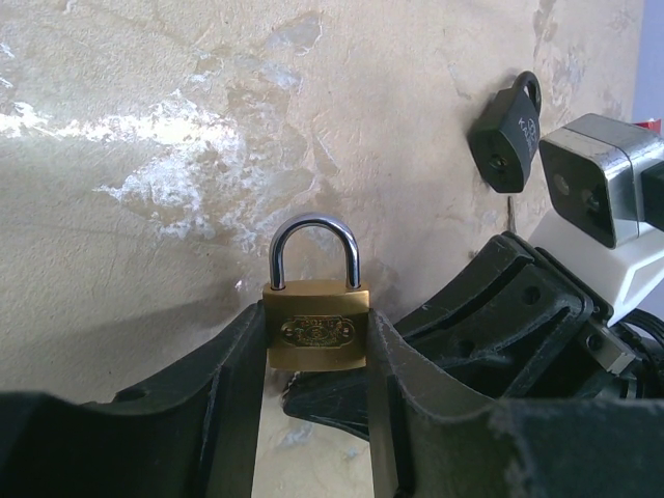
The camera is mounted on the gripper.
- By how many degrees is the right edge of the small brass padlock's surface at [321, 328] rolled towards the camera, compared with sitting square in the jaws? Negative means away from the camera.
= 2
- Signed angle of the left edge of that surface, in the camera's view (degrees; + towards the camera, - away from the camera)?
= -4
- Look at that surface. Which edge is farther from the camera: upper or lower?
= the lower edge
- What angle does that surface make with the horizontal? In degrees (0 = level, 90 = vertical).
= 44 degrees
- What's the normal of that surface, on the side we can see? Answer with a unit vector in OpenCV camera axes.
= [-0.03, 0.36, -0.93]
